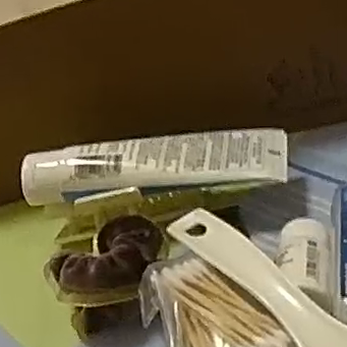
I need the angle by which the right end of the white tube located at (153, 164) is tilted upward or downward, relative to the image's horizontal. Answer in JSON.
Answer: {"direction": "up", "degrees": 6}
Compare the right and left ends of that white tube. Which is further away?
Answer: left
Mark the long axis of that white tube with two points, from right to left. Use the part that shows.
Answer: (287, 153) and (21, 179)
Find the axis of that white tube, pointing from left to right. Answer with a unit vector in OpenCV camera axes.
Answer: x=0.99, y=-0.07, z=-0.11
